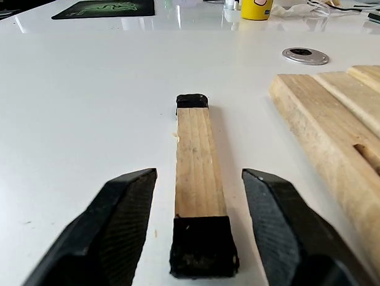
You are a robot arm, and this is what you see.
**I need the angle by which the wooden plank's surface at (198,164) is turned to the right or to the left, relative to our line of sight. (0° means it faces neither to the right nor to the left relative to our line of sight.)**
left by 2°

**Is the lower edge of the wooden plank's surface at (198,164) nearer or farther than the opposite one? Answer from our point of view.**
nearer

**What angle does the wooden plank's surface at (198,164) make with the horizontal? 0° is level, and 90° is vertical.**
4°

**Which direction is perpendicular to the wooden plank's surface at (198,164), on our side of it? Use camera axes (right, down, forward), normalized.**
x=-0.07, y=-0.71, z=-0.71

